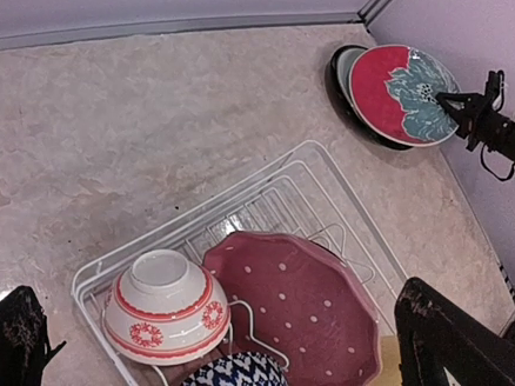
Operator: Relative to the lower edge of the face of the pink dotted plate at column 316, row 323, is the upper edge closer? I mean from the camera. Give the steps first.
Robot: Normal (right, down, forward): (-0.50, 0.35, -0.79)
Result: Yes
